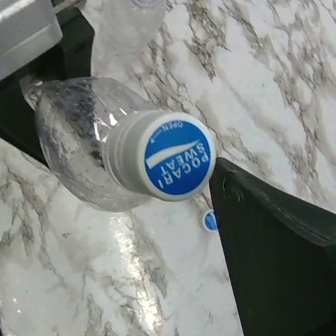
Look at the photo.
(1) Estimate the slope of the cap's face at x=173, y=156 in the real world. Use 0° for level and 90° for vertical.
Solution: 15 degrees
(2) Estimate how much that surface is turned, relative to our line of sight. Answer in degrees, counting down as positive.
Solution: 5
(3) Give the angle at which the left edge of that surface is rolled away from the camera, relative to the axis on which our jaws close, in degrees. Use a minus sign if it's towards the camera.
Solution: -19
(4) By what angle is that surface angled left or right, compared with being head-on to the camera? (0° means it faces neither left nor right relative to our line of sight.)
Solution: 28 degrees right
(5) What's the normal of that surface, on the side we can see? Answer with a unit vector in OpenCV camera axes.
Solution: (0.45, 0.11, -0.89)
